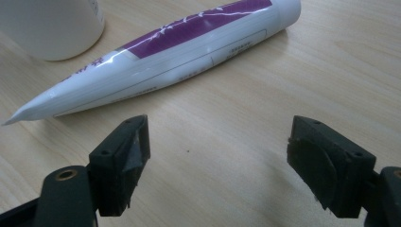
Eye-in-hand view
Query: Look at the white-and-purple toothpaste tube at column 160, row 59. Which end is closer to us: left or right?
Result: the left end
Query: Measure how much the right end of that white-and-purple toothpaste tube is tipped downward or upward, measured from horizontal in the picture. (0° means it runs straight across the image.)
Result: 22 degrees upward
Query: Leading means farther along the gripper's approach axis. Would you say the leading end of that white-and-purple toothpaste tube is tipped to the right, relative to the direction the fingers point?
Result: yes
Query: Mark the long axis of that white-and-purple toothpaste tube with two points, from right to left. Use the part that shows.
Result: column 299, row 3 and column 5, row 124
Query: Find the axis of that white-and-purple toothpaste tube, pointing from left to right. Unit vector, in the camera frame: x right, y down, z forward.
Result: x=0.89, y=-0.42, z=0.16
